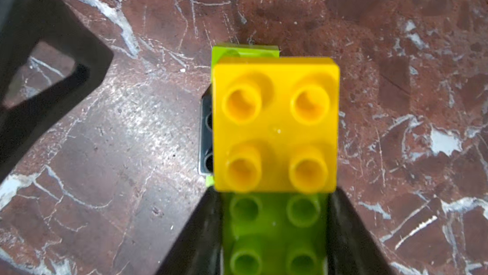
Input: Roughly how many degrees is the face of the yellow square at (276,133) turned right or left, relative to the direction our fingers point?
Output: 1 degree right
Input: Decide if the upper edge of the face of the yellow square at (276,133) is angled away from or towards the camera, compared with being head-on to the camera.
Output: towards
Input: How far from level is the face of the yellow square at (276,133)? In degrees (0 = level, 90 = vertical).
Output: 1 degree
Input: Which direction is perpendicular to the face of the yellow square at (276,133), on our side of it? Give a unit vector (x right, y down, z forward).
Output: [-0.08, 0.37, -0.93]
